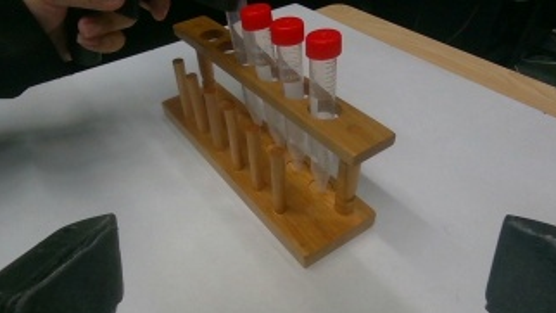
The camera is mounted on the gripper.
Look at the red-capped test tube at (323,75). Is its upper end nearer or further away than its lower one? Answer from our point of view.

Nearer

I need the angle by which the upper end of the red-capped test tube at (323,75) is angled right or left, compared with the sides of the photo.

Right by 1 degree

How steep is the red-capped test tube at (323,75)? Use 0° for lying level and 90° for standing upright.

87 degrees

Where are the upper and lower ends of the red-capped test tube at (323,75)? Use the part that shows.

(323,29) and (322,118)

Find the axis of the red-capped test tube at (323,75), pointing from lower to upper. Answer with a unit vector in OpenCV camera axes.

x=-0.07, y=-0.78, z=-0.62

